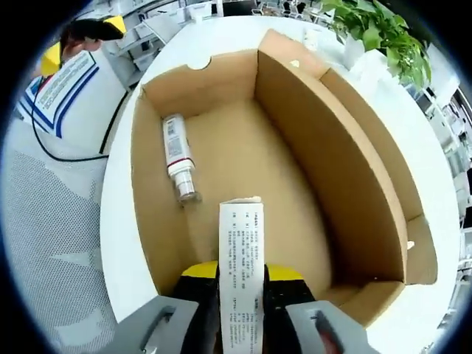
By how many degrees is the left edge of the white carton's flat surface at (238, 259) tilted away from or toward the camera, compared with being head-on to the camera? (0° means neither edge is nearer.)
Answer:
3° away
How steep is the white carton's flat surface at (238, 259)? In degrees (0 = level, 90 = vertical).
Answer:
1°
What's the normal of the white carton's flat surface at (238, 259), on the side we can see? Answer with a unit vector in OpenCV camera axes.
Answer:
[-0.07, -0.40, -0.91]
